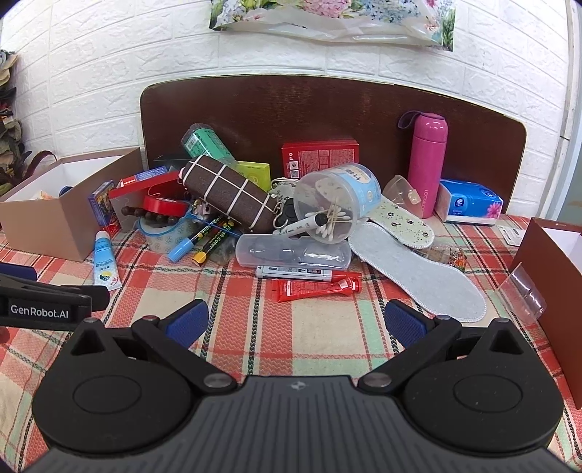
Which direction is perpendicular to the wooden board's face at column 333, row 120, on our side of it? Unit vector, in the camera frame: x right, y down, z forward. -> [-0.06, 0.51, -0.86]
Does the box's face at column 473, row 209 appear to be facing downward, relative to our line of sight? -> Yes
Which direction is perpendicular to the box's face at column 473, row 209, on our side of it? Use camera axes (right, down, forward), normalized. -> [-0.05, 0.52, -0.86]
